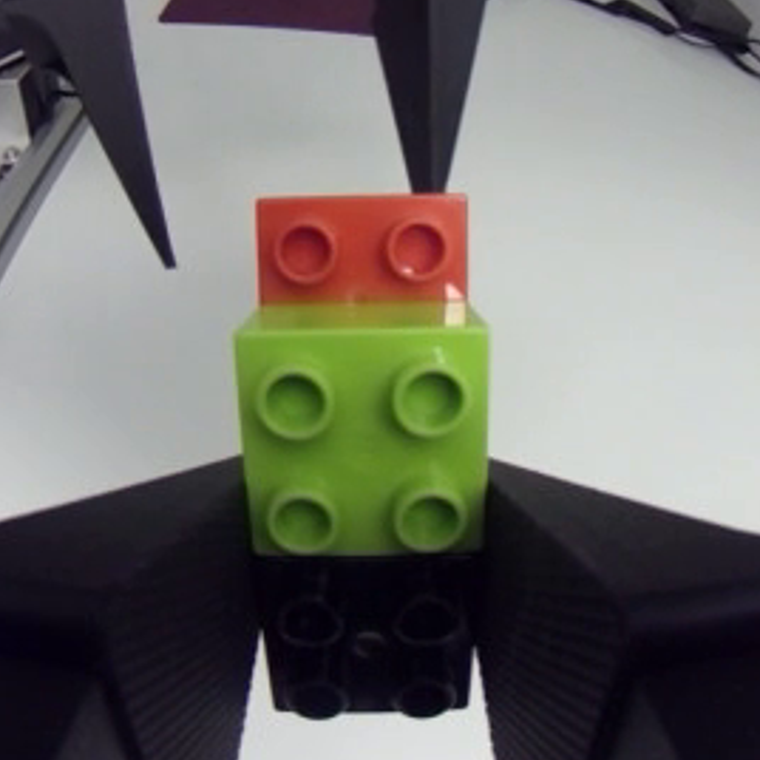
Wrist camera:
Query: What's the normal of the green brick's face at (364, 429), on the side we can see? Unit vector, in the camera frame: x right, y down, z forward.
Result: [0.01, 0.25, -0.97]
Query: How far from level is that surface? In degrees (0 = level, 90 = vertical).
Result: 49 degrees
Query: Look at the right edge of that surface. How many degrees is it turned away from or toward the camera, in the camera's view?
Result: 1 degree toward the camera
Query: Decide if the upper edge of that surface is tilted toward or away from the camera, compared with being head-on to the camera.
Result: Toward the camera
